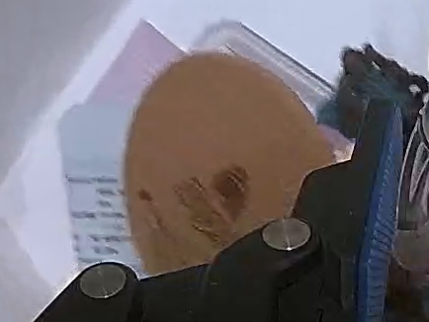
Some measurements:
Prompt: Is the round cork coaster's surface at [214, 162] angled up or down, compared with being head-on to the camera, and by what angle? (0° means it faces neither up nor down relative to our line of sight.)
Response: 2 degrees down

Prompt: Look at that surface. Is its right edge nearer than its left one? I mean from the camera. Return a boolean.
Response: true

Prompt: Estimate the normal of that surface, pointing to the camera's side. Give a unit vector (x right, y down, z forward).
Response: x=-0.68, y=0.03, z=-0.73

